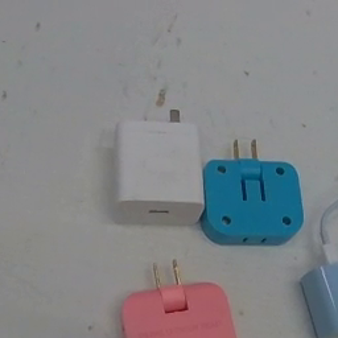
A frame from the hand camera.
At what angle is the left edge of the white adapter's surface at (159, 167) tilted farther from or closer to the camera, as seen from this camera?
11 degrees closer
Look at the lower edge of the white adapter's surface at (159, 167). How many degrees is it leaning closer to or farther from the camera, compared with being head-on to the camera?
32 degrees closer
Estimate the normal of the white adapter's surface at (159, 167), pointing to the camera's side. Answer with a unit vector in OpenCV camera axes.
x=0.17, y=-0.52, z=-0.84
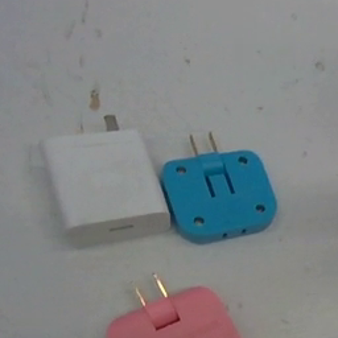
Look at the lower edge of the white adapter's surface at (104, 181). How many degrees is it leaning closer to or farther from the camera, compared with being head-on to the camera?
27 degrees closer
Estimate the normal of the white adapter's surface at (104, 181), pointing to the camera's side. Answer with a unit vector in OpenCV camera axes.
x=0.02, y=-0.48, z=-0.88
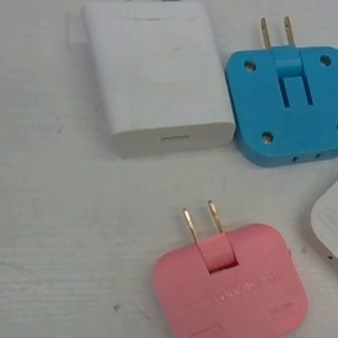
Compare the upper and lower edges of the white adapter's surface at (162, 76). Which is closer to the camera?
lower
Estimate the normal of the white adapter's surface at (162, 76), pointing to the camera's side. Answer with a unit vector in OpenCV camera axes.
x=0.02, y=-0.30, z=-0.95
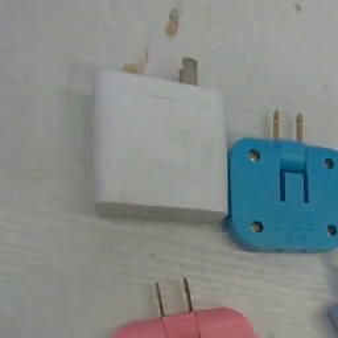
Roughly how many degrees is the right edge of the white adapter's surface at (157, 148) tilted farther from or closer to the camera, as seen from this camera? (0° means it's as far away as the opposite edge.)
7 degrees farther
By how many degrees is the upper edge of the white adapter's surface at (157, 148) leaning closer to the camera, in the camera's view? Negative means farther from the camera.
-17
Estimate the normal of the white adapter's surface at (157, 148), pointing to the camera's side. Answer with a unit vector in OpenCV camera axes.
x=0.13, y=-0.26, z=-0.96
